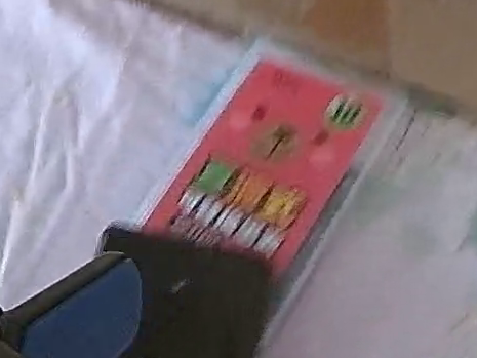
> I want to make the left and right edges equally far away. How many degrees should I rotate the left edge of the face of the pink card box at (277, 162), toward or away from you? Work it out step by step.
Normal (right, down, forward): [-0.23, -0.49, -0.84]
Result: turn it toward me by 12 degrees
